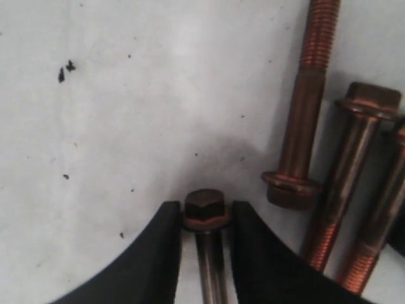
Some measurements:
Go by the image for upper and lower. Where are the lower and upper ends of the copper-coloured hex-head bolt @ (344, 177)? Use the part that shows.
(310, 266) and (379, 86)
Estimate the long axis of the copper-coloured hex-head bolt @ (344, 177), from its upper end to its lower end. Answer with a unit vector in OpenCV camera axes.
(-0.23, 0.92, 0.31)
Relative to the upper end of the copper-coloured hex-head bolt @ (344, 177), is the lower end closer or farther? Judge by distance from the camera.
farther
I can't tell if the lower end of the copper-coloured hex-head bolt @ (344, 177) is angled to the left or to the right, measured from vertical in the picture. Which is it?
to the left
